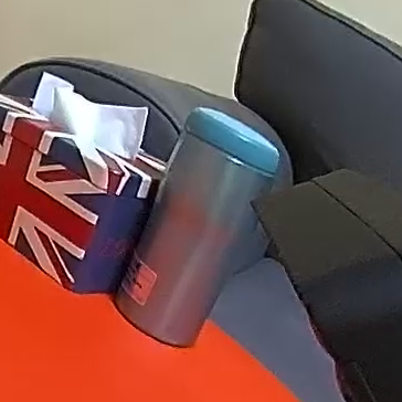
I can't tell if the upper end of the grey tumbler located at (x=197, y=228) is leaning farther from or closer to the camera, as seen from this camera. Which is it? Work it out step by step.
Ends: upper (x=236, y=119); lower (x=153, y=336)
Axis, lower to upper (right, down, forward): [0.39, -0.90, -0.20]
Result: closer
